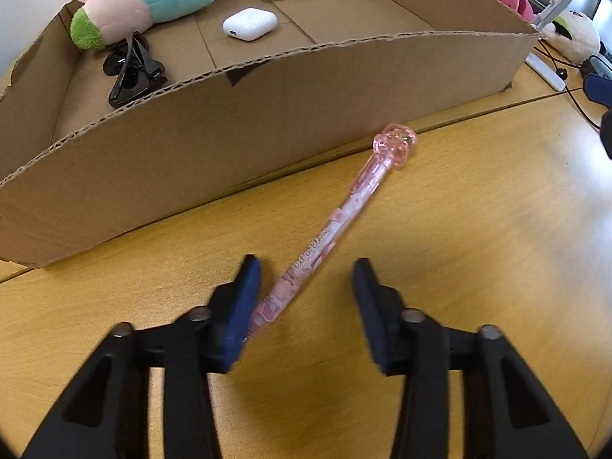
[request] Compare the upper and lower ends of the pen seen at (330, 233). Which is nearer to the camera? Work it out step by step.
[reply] Ends: upper (407, 125); lower (247, 336)
Axis, lower to upper (right, down, forward): (0.60, -0.76, 0.25)
Result: Lower.
